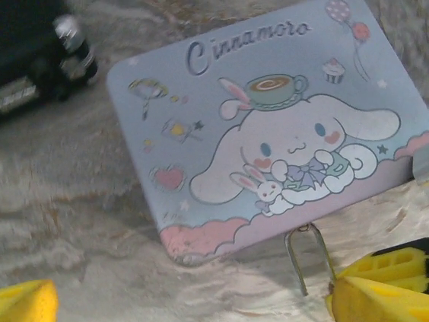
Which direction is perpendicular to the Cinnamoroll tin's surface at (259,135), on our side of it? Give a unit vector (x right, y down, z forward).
(0.07, -0.29, -0.95)
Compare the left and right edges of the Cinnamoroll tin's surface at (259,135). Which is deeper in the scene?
The right edge.
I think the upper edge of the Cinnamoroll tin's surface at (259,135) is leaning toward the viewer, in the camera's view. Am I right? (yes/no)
No.
